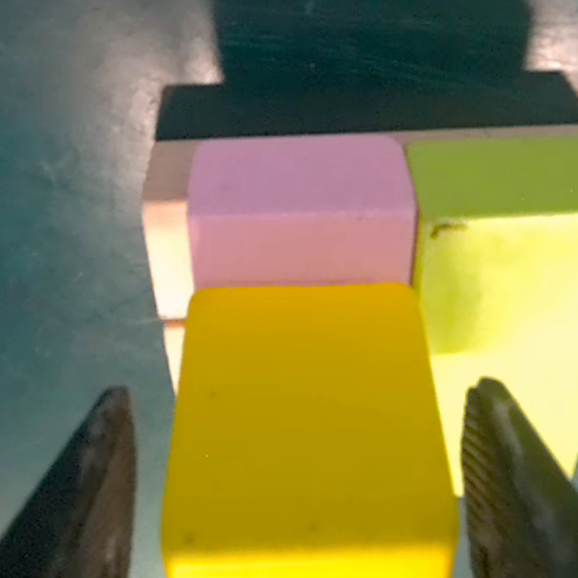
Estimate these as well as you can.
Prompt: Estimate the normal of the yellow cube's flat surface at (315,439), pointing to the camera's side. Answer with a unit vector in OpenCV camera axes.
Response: [-0.03, -0.56, -0.83]

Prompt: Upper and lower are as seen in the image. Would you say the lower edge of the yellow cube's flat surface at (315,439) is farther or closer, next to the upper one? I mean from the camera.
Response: Closer

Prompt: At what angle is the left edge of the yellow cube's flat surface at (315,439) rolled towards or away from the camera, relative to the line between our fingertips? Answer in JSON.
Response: {"direction": "away", "degrees": 1}

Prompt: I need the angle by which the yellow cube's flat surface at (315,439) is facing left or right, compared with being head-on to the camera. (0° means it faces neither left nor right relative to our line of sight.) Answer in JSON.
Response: {"direction": "none", "degrees": 0}

